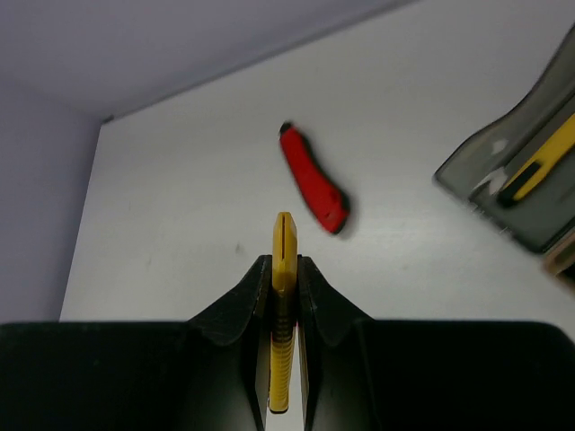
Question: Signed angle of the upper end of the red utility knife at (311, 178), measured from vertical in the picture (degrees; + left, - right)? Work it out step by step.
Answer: Ends: upper (280, 125); lower (342, 230)
Result: 31

